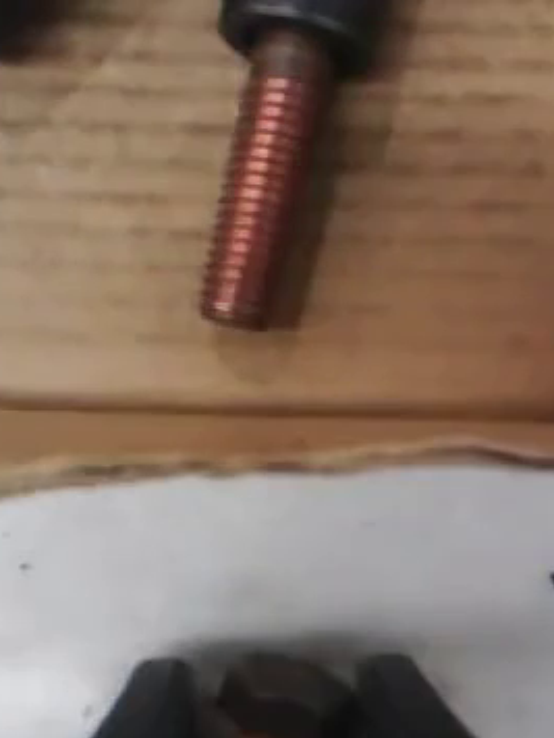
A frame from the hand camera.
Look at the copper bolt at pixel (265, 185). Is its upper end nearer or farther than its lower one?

Farther.

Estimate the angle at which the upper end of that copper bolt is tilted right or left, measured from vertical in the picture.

Right by 14°.

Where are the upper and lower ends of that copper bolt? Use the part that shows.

(303, 31) and (229, 326)

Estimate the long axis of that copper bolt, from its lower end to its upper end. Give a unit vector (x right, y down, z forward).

x=0.24, y=-0.96, z=0.12

